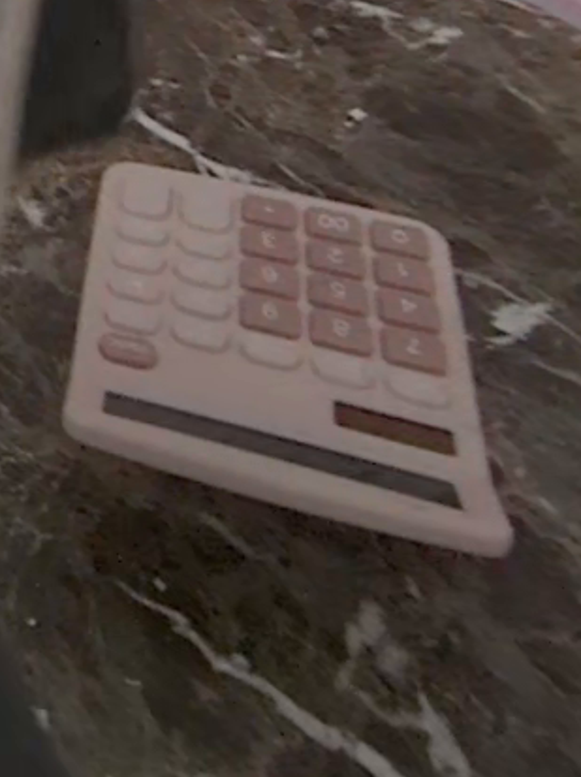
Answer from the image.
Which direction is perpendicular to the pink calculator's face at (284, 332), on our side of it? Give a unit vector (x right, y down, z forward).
x=0.19, y=-0.71, z=-0.68

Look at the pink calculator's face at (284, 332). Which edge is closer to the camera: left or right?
the left edge

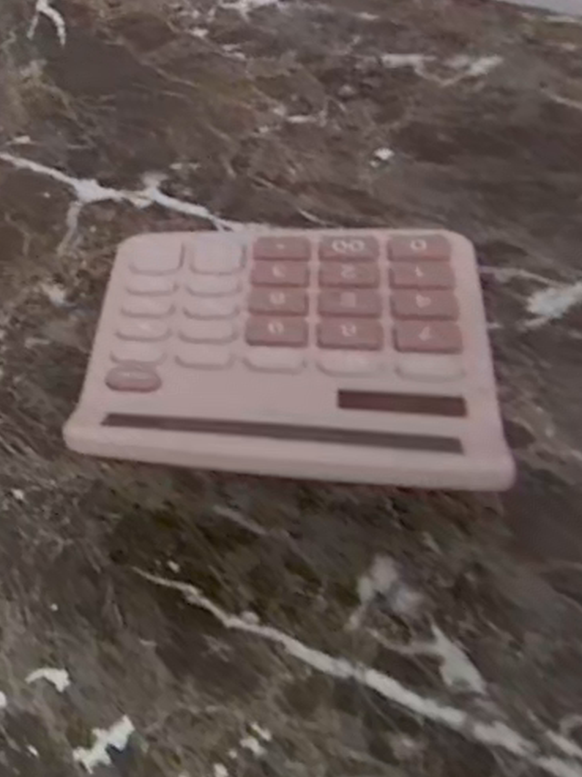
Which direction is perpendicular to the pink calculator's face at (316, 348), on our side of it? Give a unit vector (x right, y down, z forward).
x=0.01, y=-0.78, z=-0.62

